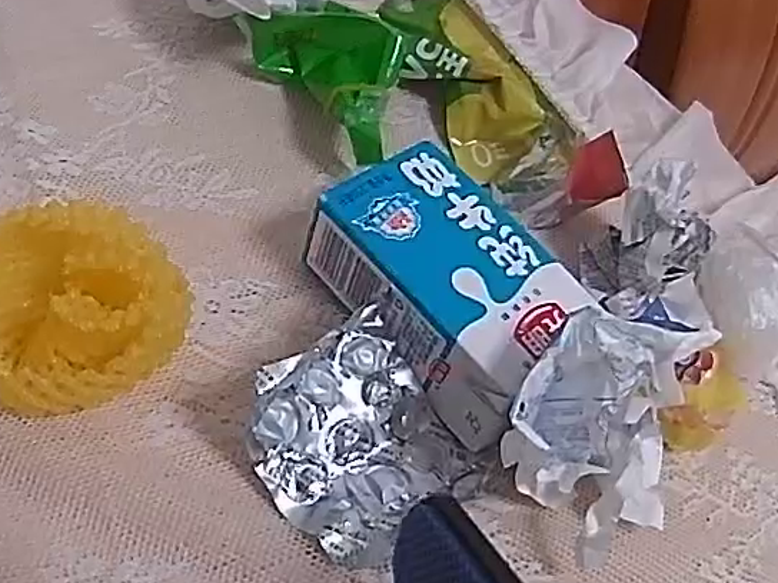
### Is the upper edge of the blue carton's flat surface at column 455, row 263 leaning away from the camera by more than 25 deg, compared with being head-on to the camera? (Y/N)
Y

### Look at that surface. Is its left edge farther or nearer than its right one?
Nearer

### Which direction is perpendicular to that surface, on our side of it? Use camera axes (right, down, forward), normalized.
[0.24, -0.59, -0.77]

